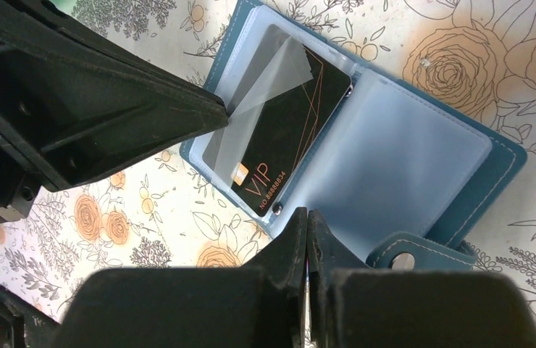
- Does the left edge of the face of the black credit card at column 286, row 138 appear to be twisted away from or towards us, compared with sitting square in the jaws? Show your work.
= Normal (right, down, forward): x=-0.53, y=0.09, z=-0.84
Line between the fingertips: x=0.99, y=-0.01, z=-0.14
Result: Away.
